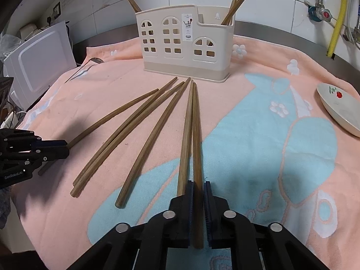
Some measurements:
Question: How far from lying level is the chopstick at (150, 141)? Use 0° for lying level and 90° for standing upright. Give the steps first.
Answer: Ends: upper (189, 78); lower (118, 208)
Axis, lower to upper (right, down, forward): x=0.31, y=-0.71, z=0.63
Up: x=-0.08, y=-0.69, z=-0.72
Result: 0°

